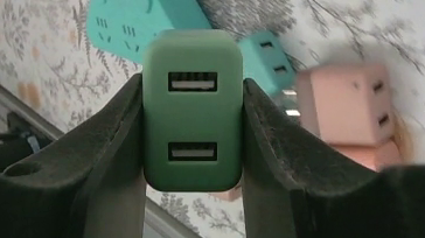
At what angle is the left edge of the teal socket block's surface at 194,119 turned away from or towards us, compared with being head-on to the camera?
0 degrees
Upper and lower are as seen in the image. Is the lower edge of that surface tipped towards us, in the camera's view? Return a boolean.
false
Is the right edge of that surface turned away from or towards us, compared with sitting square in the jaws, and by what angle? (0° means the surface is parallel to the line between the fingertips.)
1 degree away
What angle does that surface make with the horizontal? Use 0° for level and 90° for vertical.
49 degrees
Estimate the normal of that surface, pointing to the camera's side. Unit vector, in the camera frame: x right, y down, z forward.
[0.04, 0.27, -0.96]
